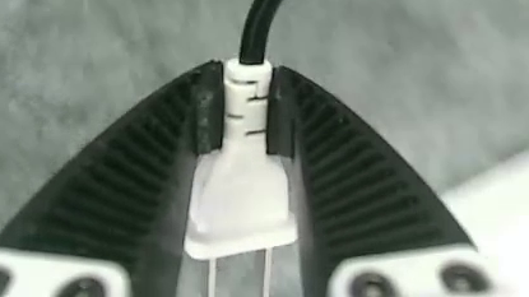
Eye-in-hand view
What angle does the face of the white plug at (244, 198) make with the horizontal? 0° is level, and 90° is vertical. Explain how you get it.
Normal (right, down, forward): [0.00, 0.49, -0.87]
Up: [0.09, 0.57, -0.82]
Result: 7 deg

